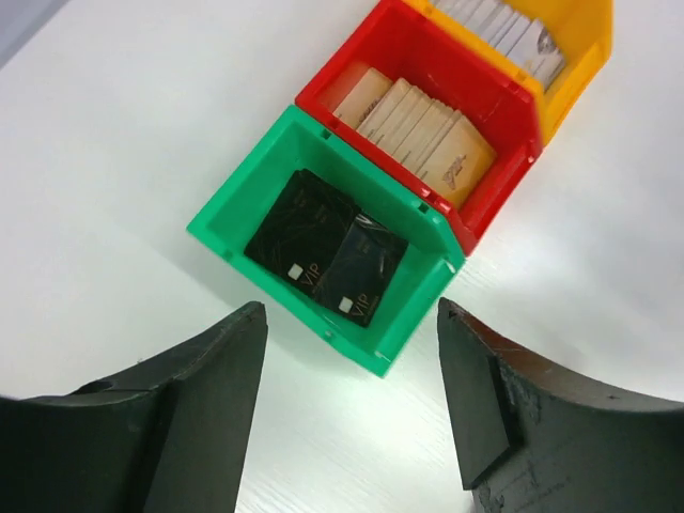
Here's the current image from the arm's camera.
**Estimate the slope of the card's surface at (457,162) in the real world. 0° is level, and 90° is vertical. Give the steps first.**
Normal (right, down, forward): [0.28, 0.06, -0.96]
Up: [0.04, -0.14, -0.99]
Result: 18 degrees

